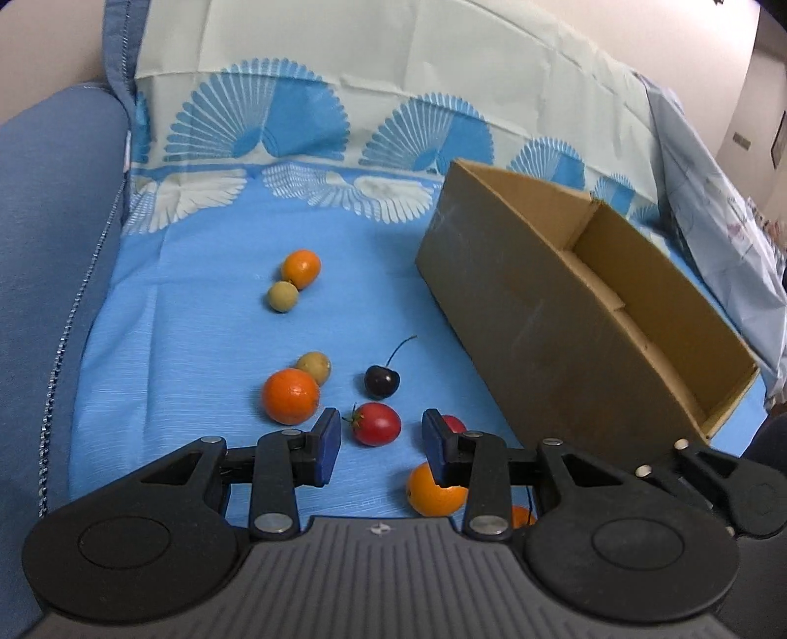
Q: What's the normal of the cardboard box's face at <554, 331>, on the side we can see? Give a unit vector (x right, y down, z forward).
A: x=-0.88, y=0.03, z=-0.47
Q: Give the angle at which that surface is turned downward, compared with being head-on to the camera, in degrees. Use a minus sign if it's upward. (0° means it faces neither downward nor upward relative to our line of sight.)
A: 3
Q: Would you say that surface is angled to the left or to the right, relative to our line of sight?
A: to the left
